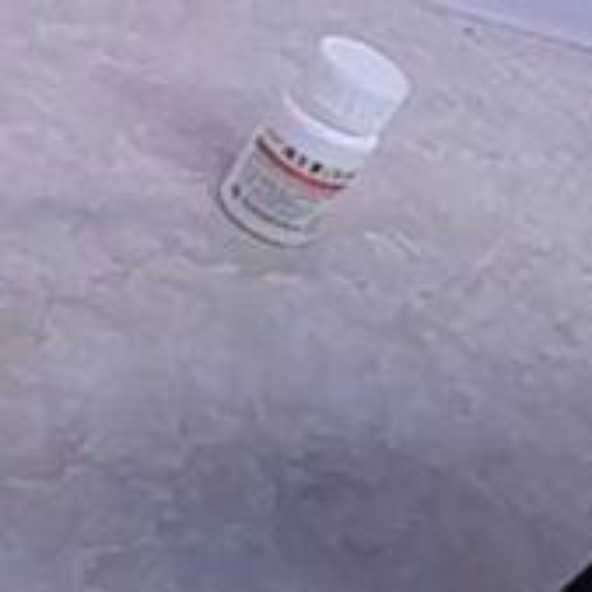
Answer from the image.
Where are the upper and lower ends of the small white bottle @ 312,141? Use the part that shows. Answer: 380,52 and 247,232
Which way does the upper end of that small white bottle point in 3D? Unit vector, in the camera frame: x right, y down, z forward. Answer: [0.52, -0.73, -0.45]
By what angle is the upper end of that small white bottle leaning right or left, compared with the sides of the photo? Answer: right by 36°
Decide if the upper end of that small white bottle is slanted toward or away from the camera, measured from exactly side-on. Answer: toward the camera
